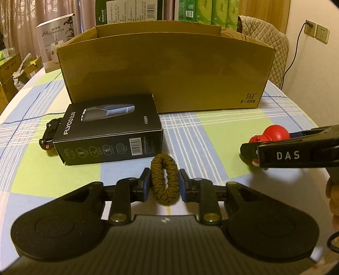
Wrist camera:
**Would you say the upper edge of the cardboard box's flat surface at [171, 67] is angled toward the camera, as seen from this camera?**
yes

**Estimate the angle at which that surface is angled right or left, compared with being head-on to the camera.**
12° right

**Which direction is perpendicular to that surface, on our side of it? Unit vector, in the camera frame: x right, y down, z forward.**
x=0.18, y=0.73, z=-0.66

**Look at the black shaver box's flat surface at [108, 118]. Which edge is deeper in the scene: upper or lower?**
the upper edge

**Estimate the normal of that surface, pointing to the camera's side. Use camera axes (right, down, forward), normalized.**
x=0.06, y=-0.69, z=-0.72

